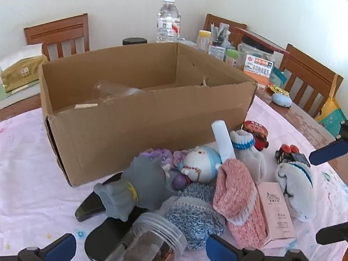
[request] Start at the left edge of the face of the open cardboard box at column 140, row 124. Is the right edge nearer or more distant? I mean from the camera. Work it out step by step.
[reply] Normal (right, down, forward): (0.50, 0.59, -0.64)
Result: more distant
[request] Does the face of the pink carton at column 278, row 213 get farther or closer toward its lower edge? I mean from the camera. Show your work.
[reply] Normal (right, down, forward): (0.12, -0.80, -0.59)
Result: closer
